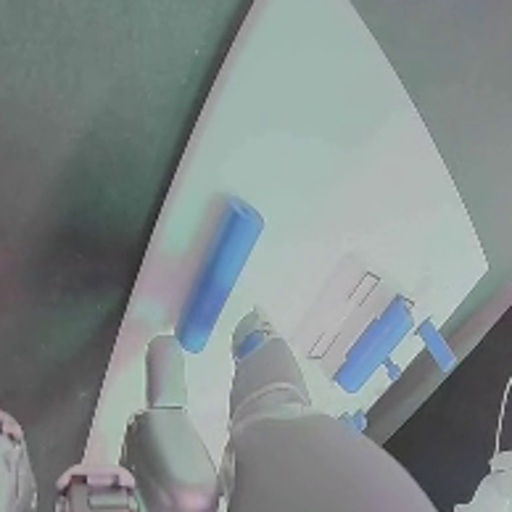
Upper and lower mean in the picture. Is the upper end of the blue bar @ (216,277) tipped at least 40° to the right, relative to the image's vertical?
no
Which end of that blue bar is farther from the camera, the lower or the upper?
the lower end
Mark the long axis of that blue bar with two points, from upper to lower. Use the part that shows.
(250,207) and (185,348)
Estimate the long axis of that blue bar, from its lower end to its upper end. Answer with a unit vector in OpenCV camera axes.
[0.50, -0.79, -0.34]
